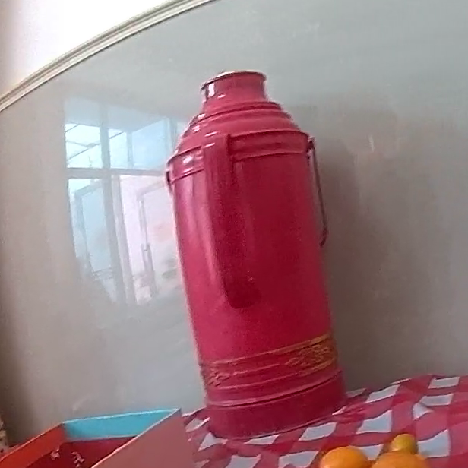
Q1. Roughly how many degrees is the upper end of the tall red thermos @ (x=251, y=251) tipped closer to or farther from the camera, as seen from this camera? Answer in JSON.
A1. {"direction": "farther", "degrees": 1}

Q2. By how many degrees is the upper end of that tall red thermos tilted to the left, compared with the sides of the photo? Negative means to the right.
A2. 8

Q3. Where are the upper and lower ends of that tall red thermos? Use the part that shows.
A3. (x=236, y=71) and (x=284, y=431)

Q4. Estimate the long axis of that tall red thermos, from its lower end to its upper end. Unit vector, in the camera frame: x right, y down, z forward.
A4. (-0.17, -0.98, 0.05)

